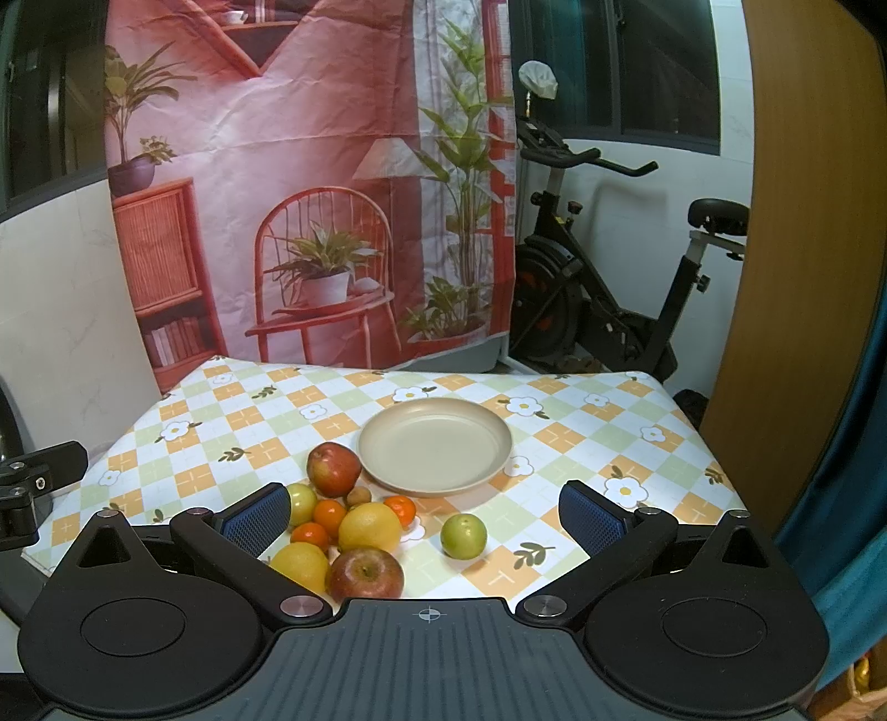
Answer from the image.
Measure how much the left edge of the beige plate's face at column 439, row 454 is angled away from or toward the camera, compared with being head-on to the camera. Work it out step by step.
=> Normal (right, down, forward): [-0.02, -0.88, -0.48]
Result: 1 degree away
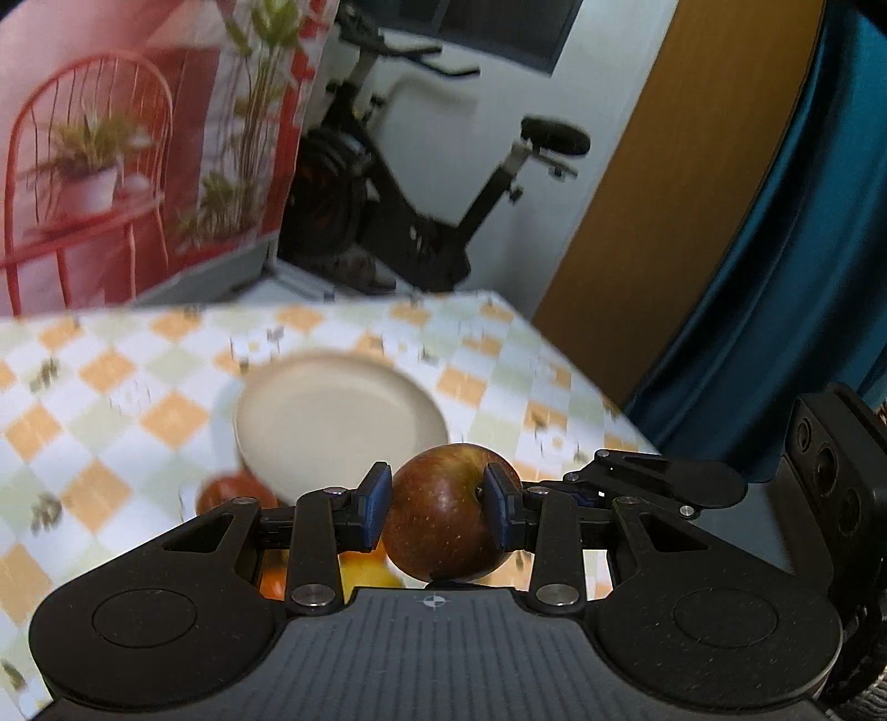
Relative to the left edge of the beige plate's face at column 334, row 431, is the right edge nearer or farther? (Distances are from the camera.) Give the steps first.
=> Normal (right, down, forward): [0.32, -0.74, -0.59]
Result: Farther
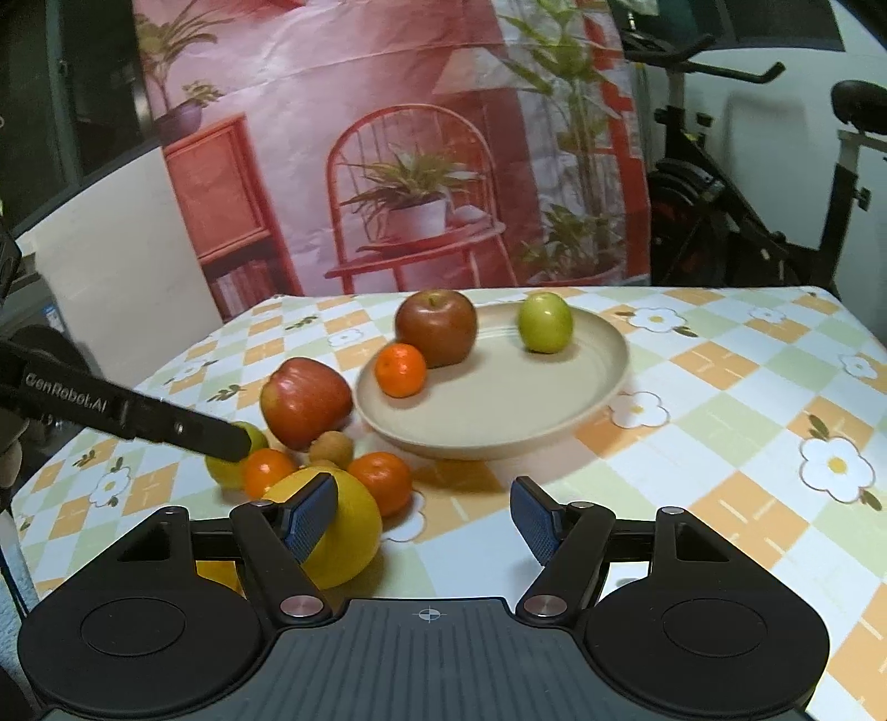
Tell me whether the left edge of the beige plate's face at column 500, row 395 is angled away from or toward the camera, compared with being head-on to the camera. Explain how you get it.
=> Normal (right, down, forward): [-0.22, -0.85, -0.47]
Result: Away
